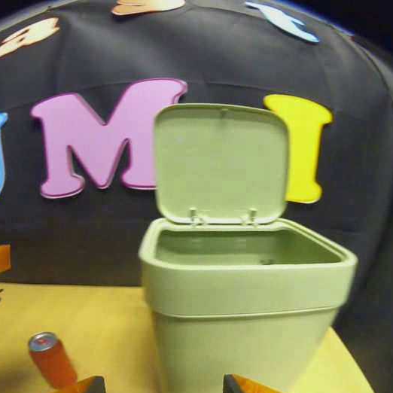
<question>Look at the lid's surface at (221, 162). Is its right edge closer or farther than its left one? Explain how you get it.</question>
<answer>Normal (right, down, forward): x=0.08, y=0.20, z=-0.98
Result: Farther.</answer>
